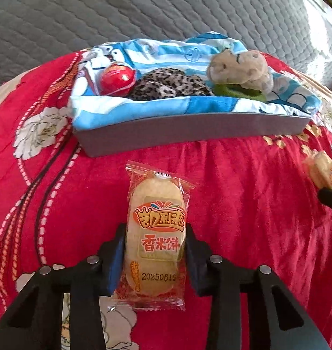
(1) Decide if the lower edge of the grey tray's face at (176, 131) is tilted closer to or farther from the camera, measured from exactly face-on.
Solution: farther
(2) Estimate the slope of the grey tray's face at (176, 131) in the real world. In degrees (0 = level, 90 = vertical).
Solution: 88 degrees
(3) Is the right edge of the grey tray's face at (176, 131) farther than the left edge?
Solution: yes
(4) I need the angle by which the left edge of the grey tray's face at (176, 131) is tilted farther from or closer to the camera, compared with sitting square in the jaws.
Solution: 11 degrees closer
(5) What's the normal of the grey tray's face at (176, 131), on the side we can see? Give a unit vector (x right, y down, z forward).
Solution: (0.21, 0.85, -0.49)
